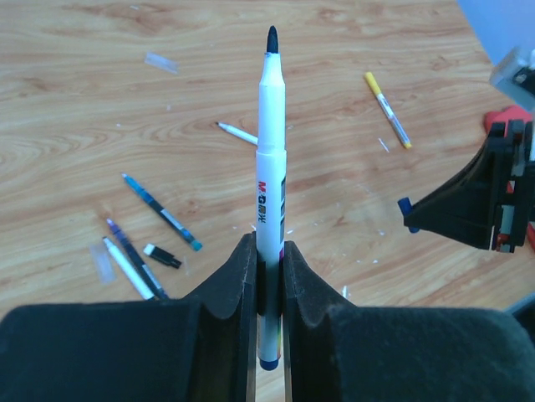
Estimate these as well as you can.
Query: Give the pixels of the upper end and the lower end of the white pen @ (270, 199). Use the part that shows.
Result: (271, 26) and (269, 369)
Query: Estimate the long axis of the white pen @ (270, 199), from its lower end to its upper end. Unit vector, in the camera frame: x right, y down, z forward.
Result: (0.00, -0.94, -0.34)
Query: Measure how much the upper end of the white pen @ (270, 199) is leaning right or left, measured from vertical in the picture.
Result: 0 degrees
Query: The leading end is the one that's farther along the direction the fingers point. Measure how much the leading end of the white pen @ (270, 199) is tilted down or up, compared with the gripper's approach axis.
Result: 61 degrees up
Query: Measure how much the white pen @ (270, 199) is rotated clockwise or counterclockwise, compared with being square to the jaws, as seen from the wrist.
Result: 1 degree counterclockwise
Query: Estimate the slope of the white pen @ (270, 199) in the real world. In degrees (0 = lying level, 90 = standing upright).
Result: 38 degrees
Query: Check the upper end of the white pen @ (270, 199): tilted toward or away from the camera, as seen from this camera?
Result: toward the camera
